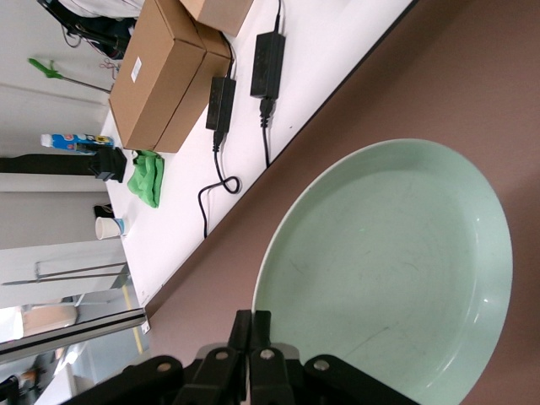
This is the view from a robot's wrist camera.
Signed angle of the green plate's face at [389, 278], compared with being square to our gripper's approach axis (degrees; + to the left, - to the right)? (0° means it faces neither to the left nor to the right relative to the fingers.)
-12
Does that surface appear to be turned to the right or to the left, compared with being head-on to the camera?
right
